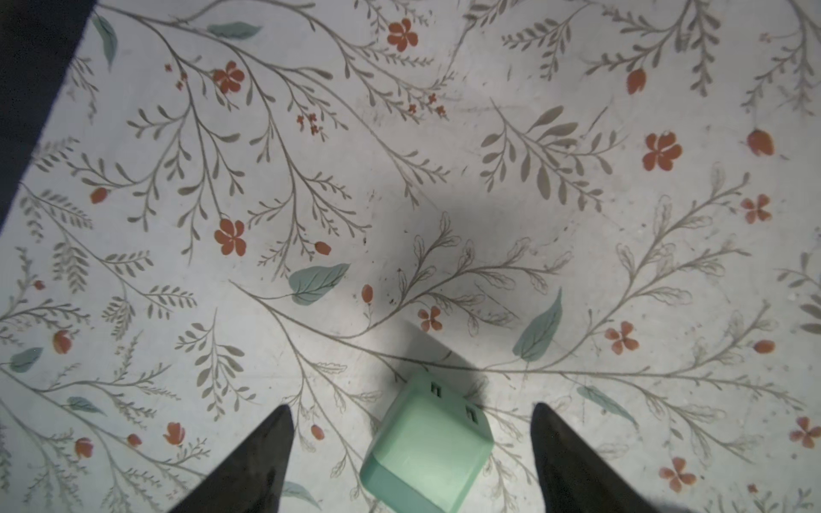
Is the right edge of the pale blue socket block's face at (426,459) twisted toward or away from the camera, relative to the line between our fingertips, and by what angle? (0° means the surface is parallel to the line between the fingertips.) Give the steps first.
Normal (right, down, forward): [-0.06, 0.03, -1.00]
Line between the fingertips: [1.00, 0.00, 0.01]
Result: 4 deg toward the camera
